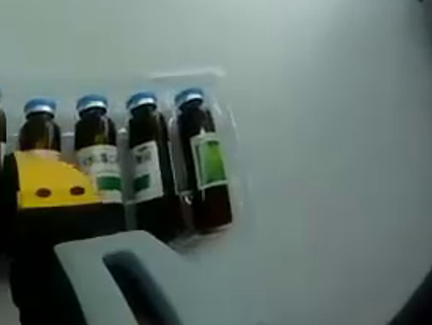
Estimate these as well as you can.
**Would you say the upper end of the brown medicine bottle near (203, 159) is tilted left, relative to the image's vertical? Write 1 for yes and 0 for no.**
1

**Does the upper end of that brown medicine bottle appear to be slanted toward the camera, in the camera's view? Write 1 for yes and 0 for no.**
0

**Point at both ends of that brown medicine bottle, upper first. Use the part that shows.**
(186, 89) and (214, 230)

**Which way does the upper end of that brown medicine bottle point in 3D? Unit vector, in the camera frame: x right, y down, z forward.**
[-0.27, -0.93, 0.26]

